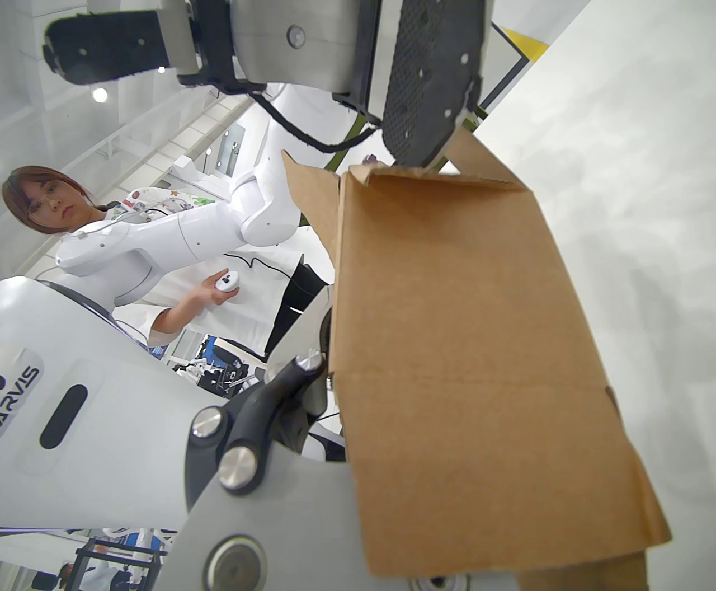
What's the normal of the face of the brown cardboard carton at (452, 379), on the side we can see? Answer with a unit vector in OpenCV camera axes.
(0.06, -0.52, -0.85)
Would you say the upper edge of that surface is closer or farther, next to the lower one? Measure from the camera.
Farther
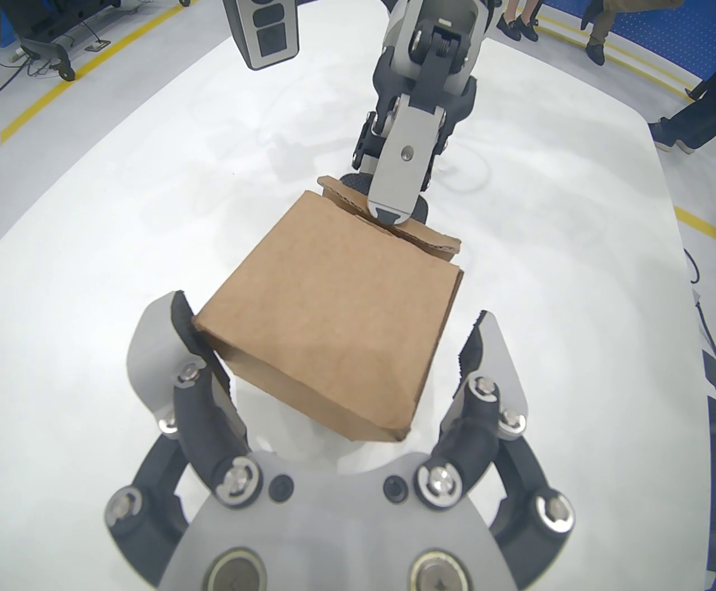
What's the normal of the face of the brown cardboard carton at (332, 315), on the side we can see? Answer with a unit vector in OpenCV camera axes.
(0.18, -0.43, -0.88)
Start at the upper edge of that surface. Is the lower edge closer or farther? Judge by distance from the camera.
Closer
